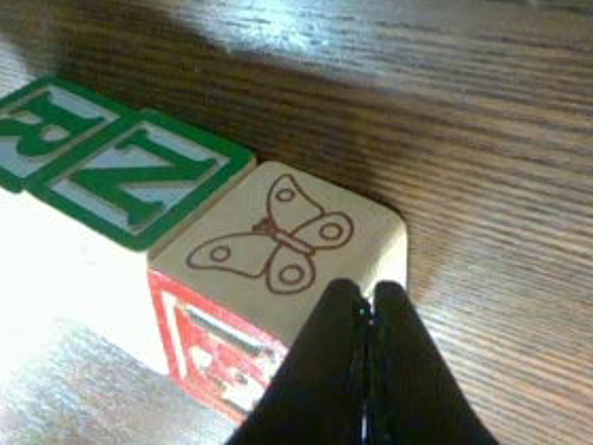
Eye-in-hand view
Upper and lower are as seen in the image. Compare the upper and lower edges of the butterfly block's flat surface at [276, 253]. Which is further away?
the upper edge

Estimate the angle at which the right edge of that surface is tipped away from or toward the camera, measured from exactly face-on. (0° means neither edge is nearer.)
6 degrees toward the camera

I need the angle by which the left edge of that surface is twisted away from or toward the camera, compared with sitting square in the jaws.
0 degrees

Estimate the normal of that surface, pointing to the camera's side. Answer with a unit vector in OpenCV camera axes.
(-0.06, -0.69, -0.72)

